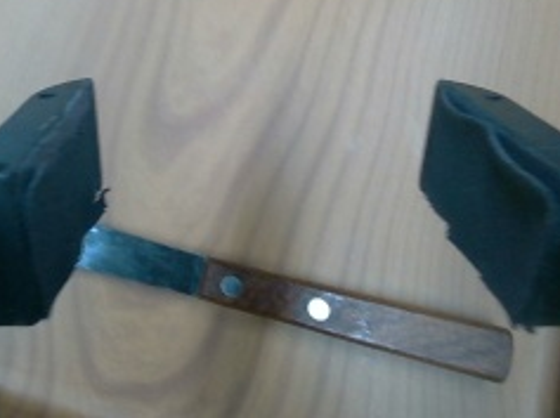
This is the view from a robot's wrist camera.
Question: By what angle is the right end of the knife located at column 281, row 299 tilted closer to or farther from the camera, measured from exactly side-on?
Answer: 9 deg farther

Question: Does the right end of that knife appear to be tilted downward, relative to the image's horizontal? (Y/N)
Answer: Y

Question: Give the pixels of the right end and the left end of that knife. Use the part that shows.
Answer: column 510, row 358 and column 81, row 245

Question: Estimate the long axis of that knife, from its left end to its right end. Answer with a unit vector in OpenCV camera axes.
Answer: x=0.96, y=0.24, z=0.10

